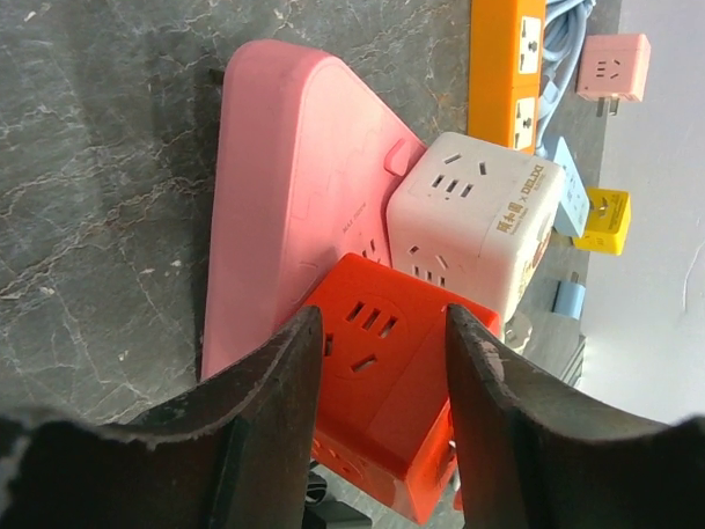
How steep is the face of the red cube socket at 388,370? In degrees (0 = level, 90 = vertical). 77°
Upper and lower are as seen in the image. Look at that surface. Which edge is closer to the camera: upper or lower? Lower
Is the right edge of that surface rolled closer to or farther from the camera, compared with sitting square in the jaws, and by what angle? Closer by 6°
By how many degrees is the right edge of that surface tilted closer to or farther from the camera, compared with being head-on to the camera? Closer by 7°
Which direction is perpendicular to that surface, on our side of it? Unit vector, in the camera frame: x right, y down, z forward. x=-0.16, y=-0.60, z=-0.78
